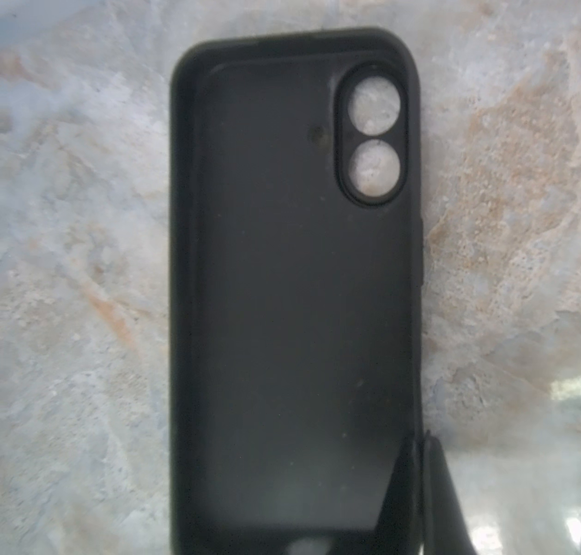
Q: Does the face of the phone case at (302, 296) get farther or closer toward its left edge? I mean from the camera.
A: Farther.
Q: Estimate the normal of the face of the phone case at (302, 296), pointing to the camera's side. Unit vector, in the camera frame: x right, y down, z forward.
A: [-0.51, 0.04, -0.86]
